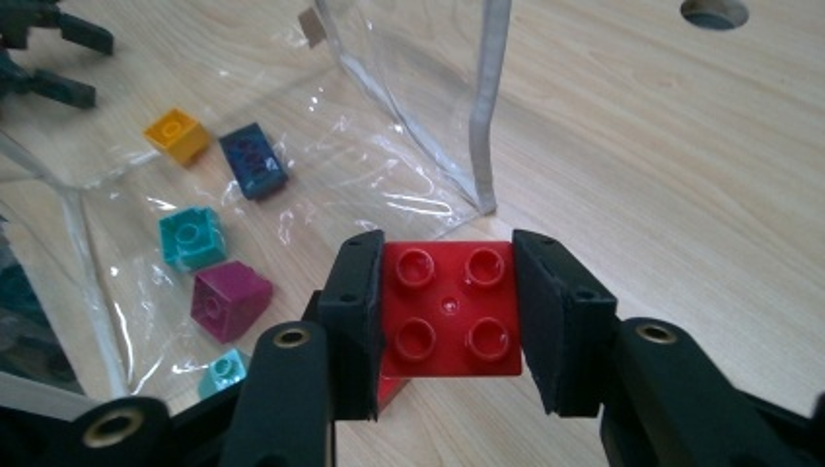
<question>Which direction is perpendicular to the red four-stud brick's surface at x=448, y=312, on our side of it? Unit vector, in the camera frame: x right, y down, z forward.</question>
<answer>x=-0.02, y=-0.31, z=-0.95</answer>
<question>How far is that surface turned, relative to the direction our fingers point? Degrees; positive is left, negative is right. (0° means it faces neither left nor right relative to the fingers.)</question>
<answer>2</answer>
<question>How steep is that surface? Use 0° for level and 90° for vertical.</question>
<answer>13 degrees</answer>
